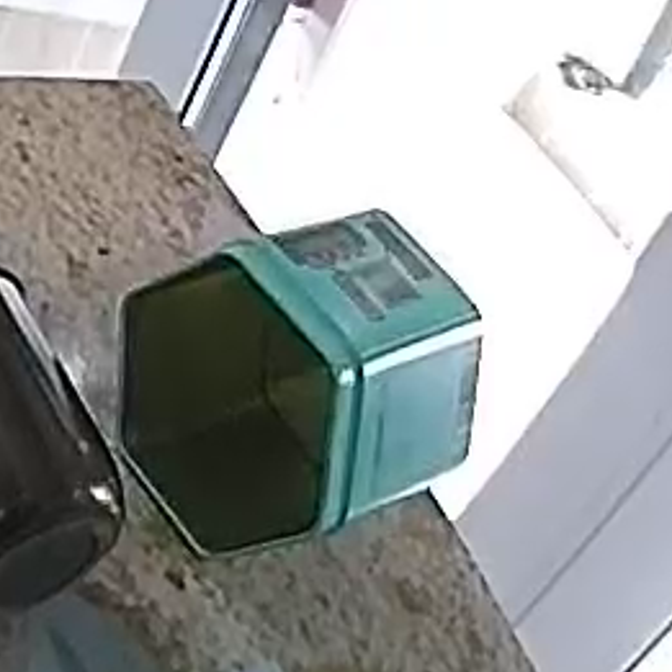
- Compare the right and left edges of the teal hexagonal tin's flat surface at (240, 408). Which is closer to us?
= right
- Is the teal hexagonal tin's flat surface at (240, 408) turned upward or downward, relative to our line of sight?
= down
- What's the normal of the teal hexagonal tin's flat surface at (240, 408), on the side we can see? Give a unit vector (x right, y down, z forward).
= x=-0.61, y=0.22, z=-0.76
